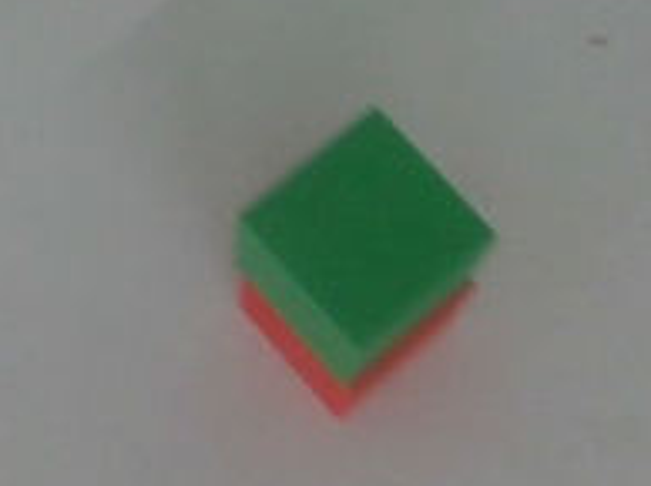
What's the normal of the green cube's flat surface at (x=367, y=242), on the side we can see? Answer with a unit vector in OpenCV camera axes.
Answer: [0.07, -0.22, -0.97]
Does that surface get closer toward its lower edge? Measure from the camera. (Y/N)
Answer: Y
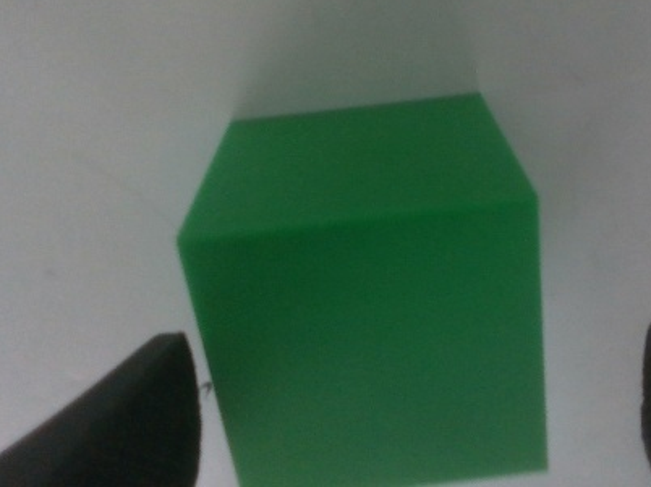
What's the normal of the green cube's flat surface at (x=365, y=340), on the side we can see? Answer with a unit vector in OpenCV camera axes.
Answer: [0.03, 0.39, -0.92]
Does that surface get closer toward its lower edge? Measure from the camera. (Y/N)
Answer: N
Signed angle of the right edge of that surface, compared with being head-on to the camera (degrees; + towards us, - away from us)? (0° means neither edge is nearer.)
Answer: -6
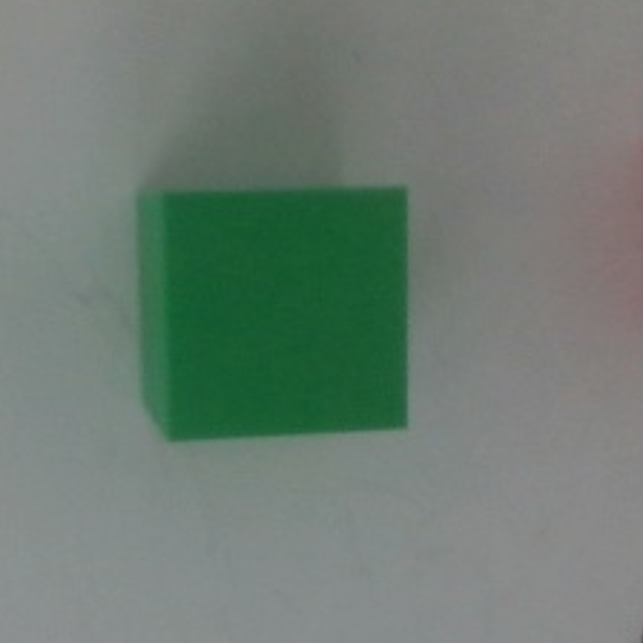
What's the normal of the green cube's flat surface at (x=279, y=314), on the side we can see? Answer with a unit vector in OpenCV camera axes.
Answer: [0.24, 0.04, -0.97]
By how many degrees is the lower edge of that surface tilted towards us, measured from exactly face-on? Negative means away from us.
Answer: -2
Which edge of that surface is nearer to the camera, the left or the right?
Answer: Left.
